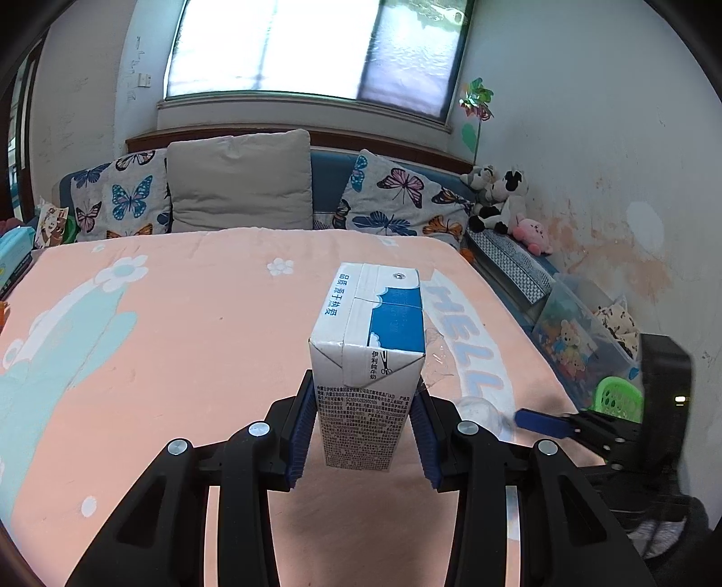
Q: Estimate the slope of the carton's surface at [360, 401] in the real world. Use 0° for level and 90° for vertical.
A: 86 degrees
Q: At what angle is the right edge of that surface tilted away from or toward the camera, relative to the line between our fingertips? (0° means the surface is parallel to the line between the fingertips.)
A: 6 degrees toward the camera
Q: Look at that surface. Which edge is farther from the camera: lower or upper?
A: the lower edge
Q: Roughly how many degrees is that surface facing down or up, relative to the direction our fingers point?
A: 18 degrees down
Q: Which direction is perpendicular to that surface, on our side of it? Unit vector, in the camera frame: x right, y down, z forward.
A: (-0.10, 0.51, -0.85)
